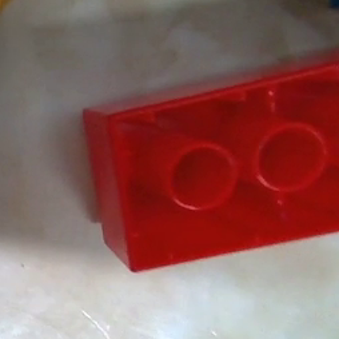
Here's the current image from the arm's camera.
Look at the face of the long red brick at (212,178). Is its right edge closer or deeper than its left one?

deeper

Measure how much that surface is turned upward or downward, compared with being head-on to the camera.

12 degrees down

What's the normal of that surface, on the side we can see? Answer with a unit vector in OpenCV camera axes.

[0.44, 0.17, -0.88]

